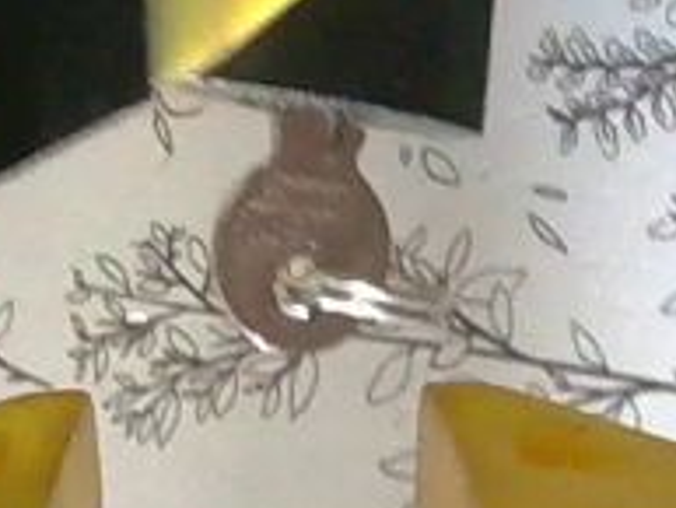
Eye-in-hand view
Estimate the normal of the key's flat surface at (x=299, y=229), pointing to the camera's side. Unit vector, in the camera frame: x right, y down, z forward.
(0.08, 0.07, -0.99)
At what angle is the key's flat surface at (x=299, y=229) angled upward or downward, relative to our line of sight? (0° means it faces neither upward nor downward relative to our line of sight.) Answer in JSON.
{"direction": "down", "degrees": 3}
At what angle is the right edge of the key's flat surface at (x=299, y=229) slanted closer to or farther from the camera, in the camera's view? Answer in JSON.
{"direction": "farther", "degrees": 3}
